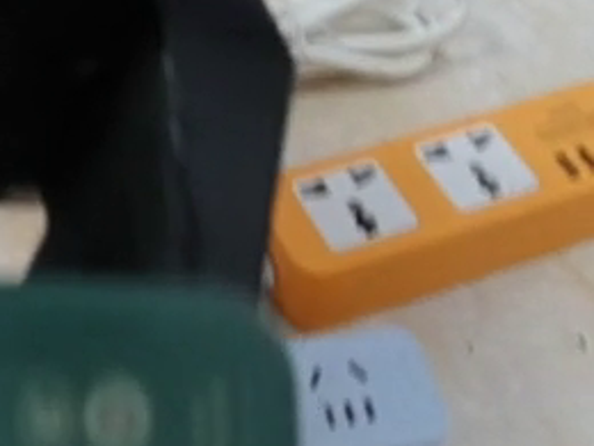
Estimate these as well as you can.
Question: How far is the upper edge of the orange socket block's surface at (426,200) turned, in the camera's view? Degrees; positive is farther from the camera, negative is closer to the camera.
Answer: 43

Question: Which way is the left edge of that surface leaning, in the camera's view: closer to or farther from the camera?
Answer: Closer to the camera.

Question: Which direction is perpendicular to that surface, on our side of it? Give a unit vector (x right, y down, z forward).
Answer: (0.09, -0.66, -0.74)

